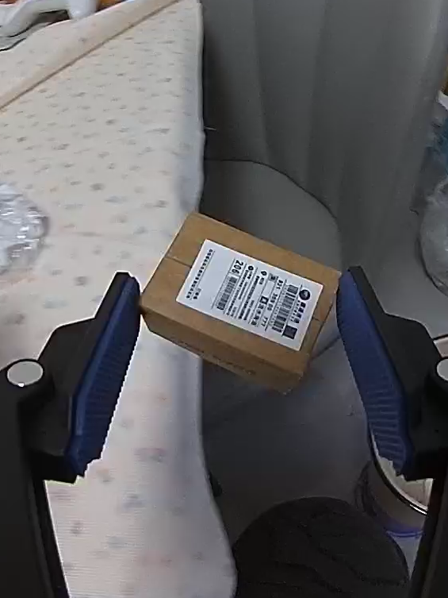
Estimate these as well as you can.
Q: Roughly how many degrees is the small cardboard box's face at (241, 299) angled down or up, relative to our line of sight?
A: 19° up
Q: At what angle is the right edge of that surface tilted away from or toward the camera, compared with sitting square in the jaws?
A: 2° away
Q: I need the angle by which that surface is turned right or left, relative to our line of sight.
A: 3° right
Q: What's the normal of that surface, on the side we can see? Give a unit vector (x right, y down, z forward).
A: [0.02, -0.32, -0.95]
